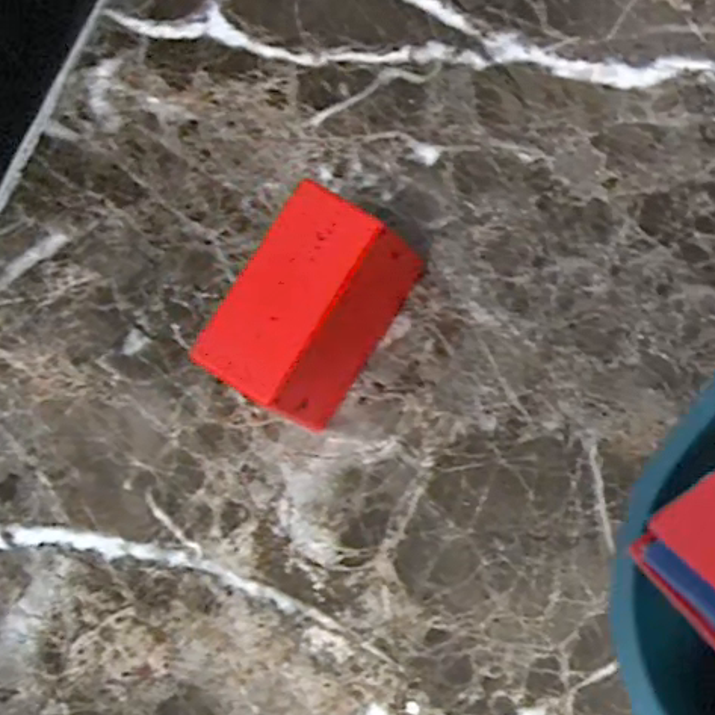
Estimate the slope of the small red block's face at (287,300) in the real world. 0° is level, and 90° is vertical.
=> 1 degree.
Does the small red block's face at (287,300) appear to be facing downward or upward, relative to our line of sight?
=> Up.
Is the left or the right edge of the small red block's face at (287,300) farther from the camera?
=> Left.
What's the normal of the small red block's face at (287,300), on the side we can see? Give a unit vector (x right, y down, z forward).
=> [-0.47, -0.30, -0.83]
